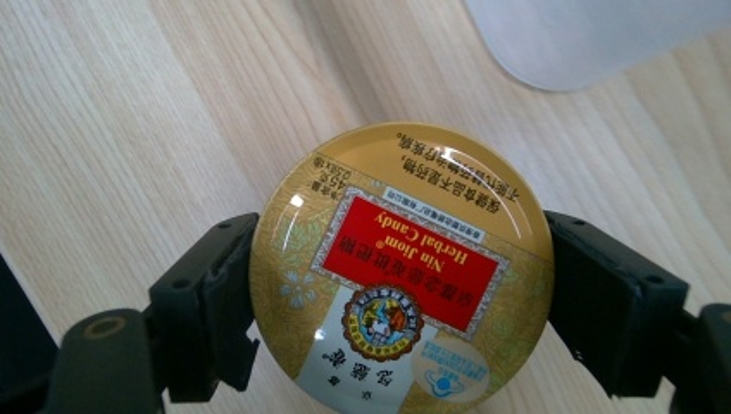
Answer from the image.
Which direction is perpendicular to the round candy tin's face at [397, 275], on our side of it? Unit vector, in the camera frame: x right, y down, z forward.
x=0.01, y=0.05, z=-1.00
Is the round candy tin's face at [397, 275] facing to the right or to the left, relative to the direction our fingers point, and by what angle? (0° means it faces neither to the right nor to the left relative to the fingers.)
0°.
